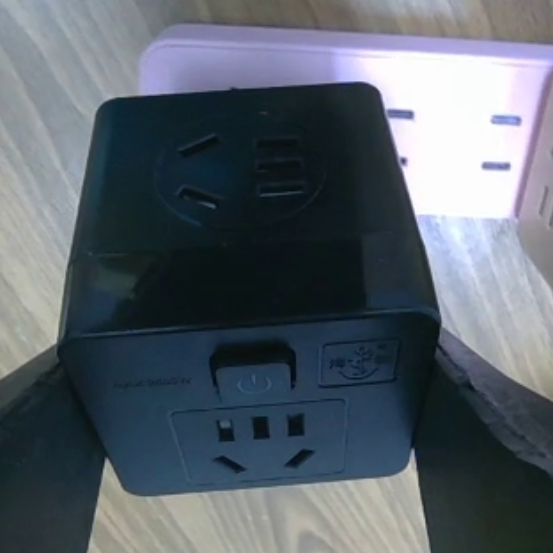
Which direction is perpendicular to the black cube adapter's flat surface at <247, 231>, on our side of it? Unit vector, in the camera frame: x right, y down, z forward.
(-0.05, -0.60, -0.80)
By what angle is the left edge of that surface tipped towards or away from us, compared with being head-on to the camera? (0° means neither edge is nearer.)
6° away from us
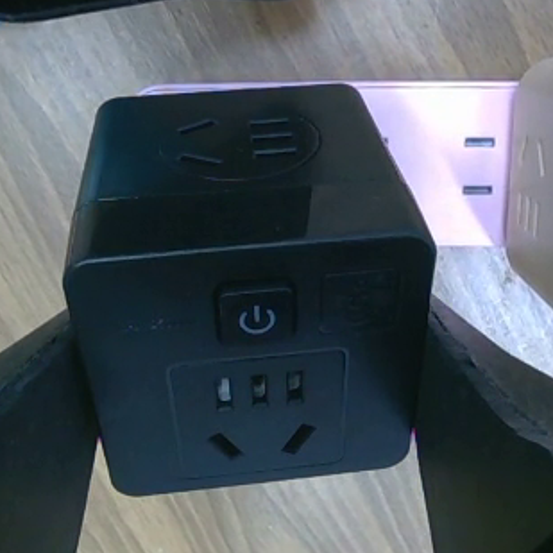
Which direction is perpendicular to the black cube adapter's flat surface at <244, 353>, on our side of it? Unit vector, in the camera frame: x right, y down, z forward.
(0.09, 0.60, -0.79)
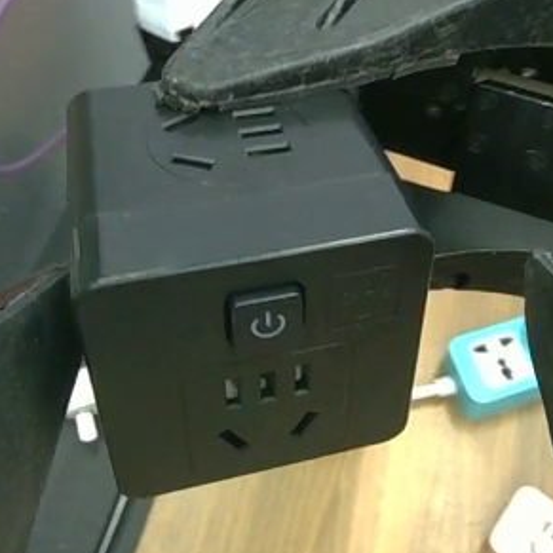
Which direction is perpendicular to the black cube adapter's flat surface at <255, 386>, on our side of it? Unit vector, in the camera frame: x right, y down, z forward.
(0.23, 0.64, -0.73)
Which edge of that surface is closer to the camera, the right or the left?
the left edge
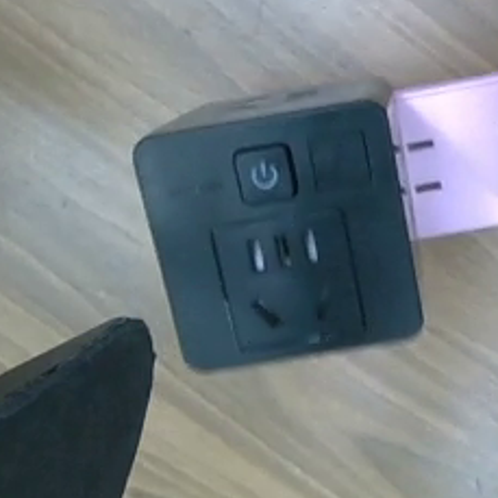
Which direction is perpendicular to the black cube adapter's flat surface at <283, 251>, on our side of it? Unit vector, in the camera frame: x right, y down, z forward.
(-0.16, 0.27, -0.95)
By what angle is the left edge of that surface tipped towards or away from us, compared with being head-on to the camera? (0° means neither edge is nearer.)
7° away from us
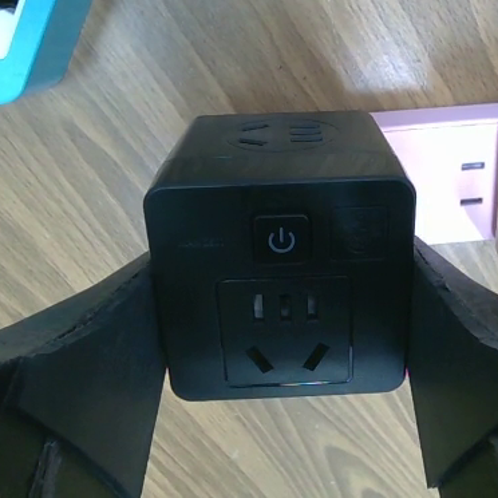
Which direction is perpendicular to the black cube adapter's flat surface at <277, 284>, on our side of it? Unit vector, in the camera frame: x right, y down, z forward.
(-0.05, 0.46, -0.89)
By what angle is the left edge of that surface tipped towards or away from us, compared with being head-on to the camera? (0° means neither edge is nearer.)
0°
